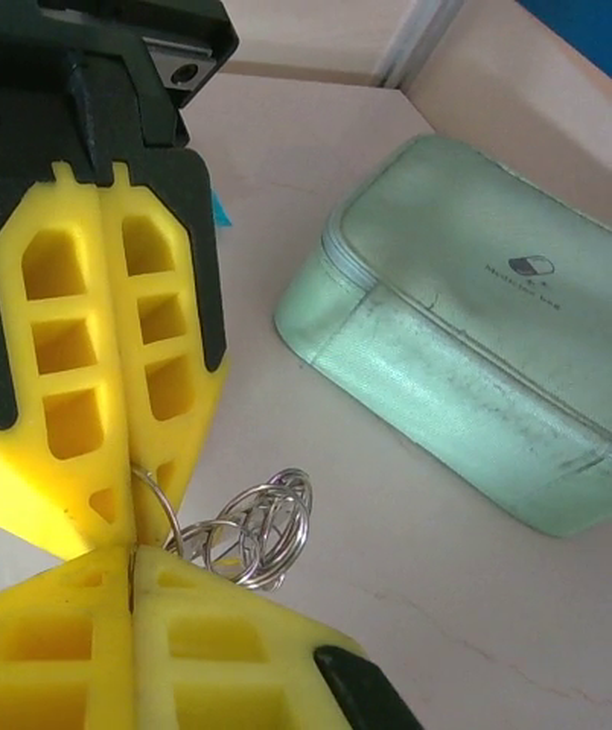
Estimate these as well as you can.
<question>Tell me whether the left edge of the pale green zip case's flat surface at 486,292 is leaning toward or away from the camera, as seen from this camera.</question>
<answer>toward the camera</answer>
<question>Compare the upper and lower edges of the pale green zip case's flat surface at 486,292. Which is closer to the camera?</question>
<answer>the lower edge</answer>
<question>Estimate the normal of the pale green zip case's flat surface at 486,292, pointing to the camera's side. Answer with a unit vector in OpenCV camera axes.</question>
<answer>(0.46, -0.55, -0.70)</answer>
